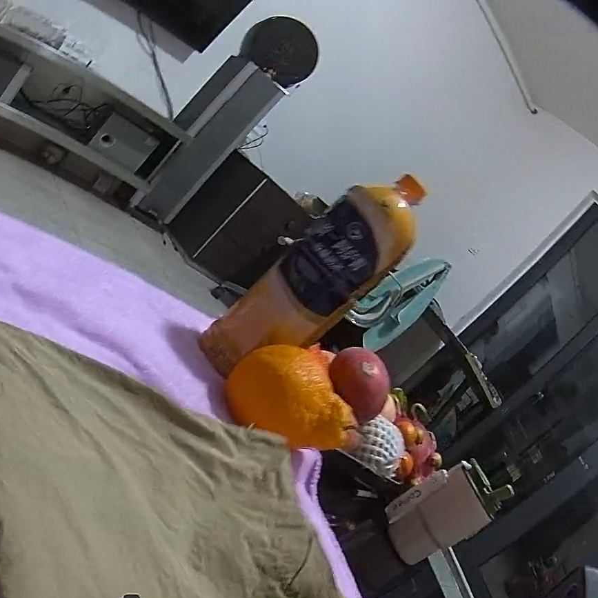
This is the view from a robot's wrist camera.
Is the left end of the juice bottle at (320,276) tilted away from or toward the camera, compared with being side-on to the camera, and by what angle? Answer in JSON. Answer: {"direction": "away", "degrees": 2}
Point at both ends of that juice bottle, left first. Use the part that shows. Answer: (213,366) and (425,188)
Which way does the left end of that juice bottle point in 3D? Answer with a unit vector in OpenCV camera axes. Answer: [-0.76, 0.64, 0.09]
